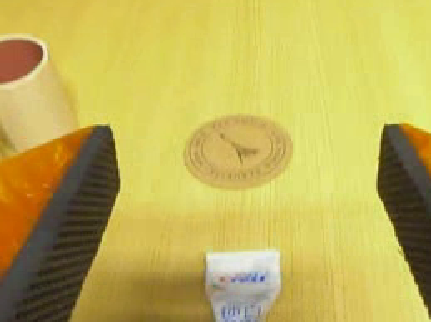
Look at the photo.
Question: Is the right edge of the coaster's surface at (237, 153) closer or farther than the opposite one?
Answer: Closer.

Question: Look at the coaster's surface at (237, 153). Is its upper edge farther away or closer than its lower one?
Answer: Farther away.

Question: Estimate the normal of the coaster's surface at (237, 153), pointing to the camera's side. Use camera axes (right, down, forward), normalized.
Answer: [-0.14, -0.58, -0.81]

